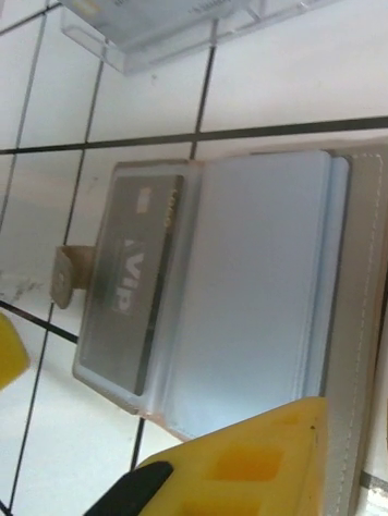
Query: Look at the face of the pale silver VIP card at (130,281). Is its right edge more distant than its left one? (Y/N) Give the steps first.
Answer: Normal (right, down, forward): (-0.80, -0.15, -0.58)
Result: N
